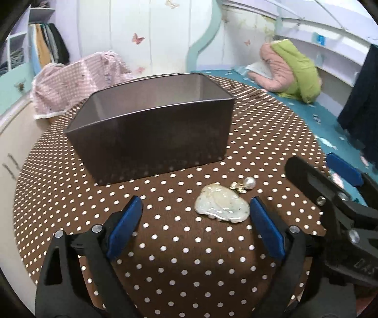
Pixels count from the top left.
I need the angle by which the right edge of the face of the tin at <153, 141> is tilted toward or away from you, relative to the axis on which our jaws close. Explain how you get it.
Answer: Normal (right, down, forward): (0.24, 0.68, -0.69)
Line between the fingertips: (1.00, 0.01, -0.03)
Result: away from me by 15°
